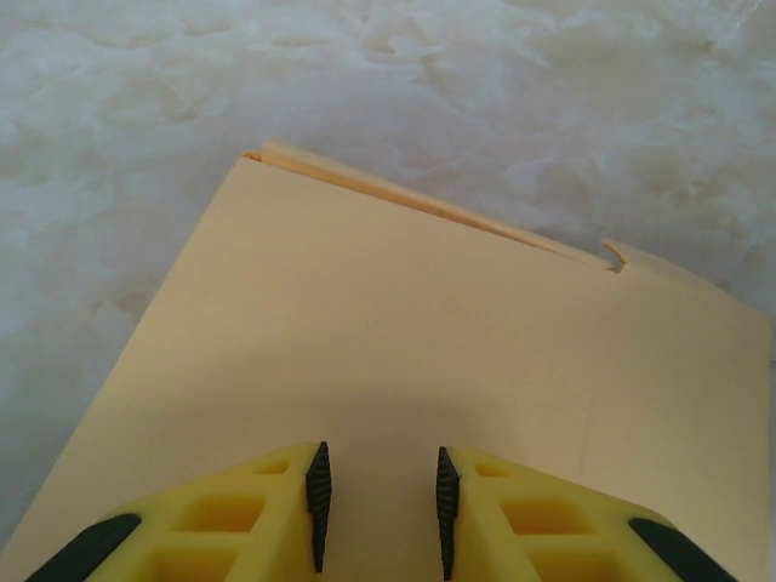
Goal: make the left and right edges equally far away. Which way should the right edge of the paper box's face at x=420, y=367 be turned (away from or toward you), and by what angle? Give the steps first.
Normal (right, down, forward): x=0.07, y=-0.34, z=-0.94
Result: turn it toward me by 8 degrees
